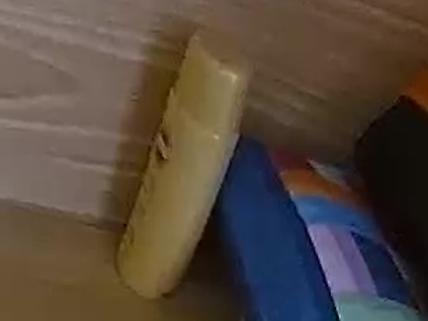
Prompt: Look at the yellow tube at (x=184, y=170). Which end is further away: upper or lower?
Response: The lower end.

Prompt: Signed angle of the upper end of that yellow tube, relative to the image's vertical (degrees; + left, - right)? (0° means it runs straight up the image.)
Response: -17

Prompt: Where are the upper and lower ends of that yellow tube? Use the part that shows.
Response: (x=221, y=41) and (x=140, y=297)

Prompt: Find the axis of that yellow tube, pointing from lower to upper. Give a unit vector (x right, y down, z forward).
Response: x=0.31, y=-0.87, z=-0.39

